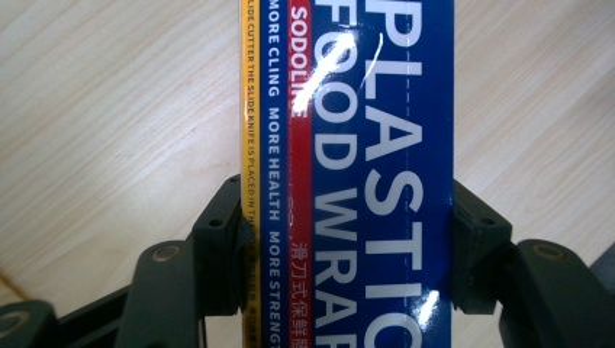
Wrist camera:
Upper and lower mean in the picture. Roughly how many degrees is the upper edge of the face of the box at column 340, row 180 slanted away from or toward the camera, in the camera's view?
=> 2 degrees toward
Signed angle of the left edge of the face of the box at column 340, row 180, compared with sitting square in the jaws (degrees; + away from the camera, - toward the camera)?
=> -3
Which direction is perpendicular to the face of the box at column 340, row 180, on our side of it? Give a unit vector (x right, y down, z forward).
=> x=0.06, y=0.02, z=-1.00
